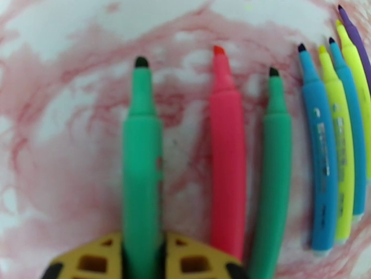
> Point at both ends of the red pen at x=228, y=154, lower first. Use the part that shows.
x=224, y=261 and x=218, y=45
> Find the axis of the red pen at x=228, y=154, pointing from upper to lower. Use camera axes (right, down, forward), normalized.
x=0.03, y=0.99, z=-0.12
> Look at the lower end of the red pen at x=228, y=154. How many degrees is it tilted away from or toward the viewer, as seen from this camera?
Toward the viewer by 3 degrees.
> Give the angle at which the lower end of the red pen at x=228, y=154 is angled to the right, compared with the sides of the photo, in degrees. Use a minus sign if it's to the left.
2
